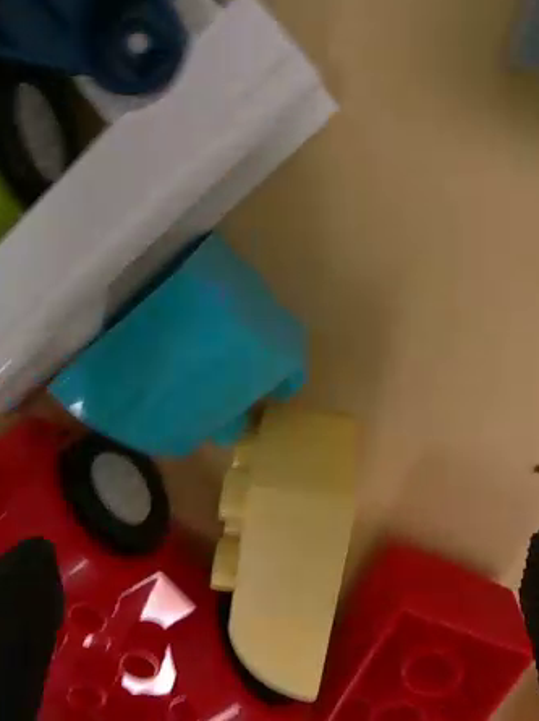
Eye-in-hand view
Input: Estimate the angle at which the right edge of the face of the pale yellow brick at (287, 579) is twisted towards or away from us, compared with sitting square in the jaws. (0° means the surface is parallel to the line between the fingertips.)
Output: towards by 3 degrees
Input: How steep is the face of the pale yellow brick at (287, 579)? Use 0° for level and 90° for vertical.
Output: 10 degrees
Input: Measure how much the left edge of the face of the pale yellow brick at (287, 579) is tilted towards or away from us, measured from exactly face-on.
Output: away by 4 degrees
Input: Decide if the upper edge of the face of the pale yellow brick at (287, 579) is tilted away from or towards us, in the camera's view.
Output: towards
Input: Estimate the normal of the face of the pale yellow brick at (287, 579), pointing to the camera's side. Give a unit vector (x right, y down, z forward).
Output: (-0.09, 0.20, -0.98)
